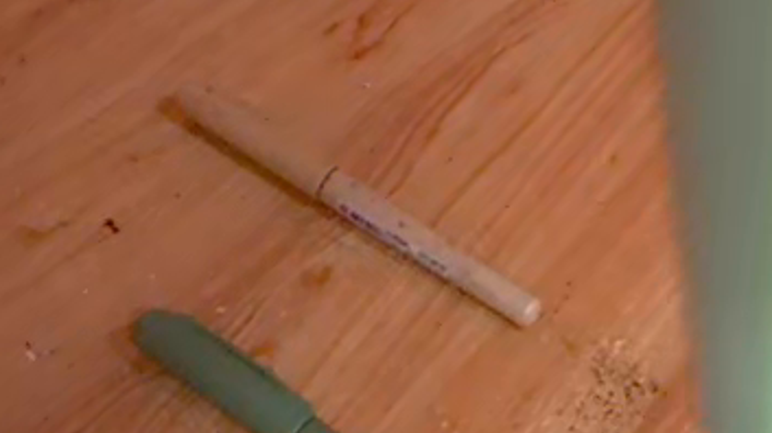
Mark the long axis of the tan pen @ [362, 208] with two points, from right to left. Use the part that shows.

[538, 317] and [176, 92]

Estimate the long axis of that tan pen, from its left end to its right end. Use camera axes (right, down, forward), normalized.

x=0.79, y=0.48, z=-0.37

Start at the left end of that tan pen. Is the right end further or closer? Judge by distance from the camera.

closer

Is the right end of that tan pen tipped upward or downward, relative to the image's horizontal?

downward

